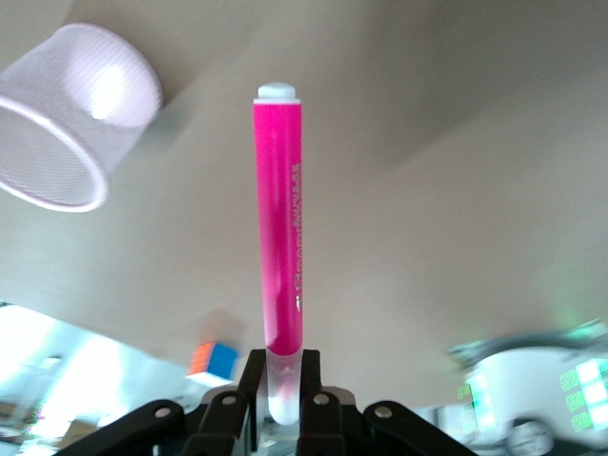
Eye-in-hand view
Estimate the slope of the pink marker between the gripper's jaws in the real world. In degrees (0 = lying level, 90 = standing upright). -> 31 deg
